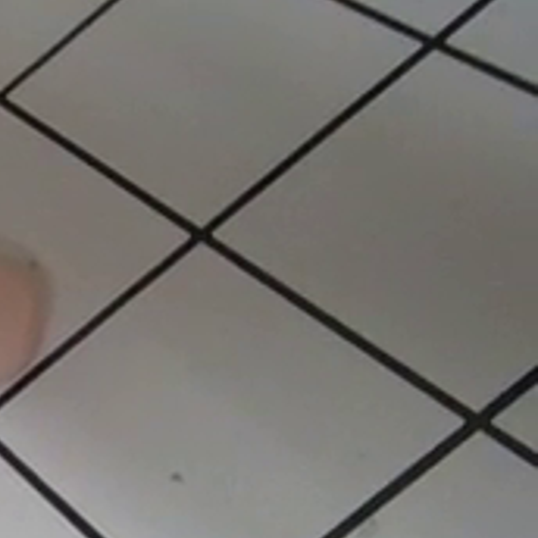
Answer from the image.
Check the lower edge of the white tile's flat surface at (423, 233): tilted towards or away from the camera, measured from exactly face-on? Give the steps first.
Normal (right, down, forward): [-0.02, -0.52, -0.85]
Result: Towards

